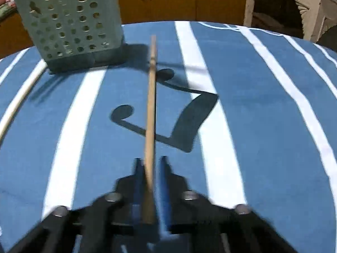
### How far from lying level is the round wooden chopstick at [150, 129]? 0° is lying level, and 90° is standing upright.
1 degree

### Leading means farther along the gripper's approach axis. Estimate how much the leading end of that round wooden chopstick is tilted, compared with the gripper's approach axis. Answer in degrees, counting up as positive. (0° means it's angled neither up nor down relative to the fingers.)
36

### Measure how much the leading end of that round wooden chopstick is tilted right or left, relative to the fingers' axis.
2 degrees right

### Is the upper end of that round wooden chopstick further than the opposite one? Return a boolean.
true

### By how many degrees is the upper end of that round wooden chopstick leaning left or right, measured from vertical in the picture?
2 degrees right

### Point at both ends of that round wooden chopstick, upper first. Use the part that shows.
[153, 35] and [147, 223]

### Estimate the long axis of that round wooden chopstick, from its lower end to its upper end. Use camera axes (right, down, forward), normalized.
(-0.04, -0.80, 0.60)

